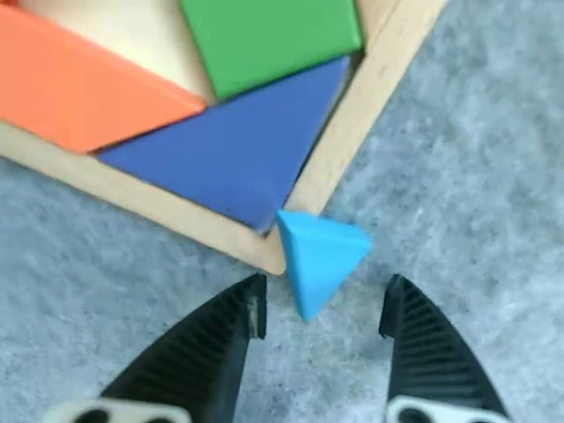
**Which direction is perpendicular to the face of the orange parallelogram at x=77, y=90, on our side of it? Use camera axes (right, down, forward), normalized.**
[-0.06, 0.37, -0.93]

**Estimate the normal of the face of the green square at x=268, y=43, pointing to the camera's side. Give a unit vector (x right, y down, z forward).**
[-0.04, 0.43, -0.90]

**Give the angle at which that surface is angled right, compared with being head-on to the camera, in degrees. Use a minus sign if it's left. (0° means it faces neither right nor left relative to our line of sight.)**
-4

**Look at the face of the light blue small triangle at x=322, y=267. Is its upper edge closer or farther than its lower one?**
closer

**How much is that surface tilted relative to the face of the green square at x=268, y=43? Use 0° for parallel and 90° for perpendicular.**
22 degrees

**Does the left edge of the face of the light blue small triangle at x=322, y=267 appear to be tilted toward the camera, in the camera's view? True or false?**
true

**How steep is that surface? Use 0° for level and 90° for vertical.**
23 degrees

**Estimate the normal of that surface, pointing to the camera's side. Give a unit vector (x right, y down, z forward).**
[0.32, 0.51, -0.80]

